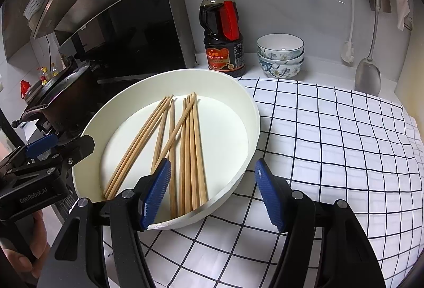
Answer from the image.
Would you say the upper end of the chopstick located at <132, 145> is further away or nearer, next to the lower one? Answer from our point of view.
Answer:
further away
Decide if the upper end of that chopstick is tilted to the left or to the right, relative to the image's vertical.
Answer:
right
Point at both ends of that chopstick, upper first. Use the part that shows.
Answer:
<166, 97> and <103, 195>
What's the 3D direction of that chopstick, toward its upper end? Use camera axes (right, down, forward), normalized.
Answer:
(0.28, -0.78, 0.56)
